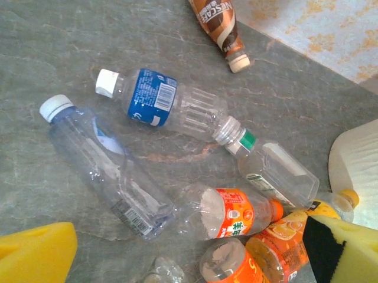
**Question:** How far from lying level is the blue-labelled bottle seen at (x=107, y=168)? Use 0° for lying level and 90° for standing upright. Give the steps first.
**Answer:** Ends: lower (x=162, y=231); upper (x=49, y=99)
Axis, upper to lower (right, down, forward): x=0.65, y=0.76, z=0.01
Up: x=0.38, y=-0.28, z=-0.88
Result: 2 degrees.

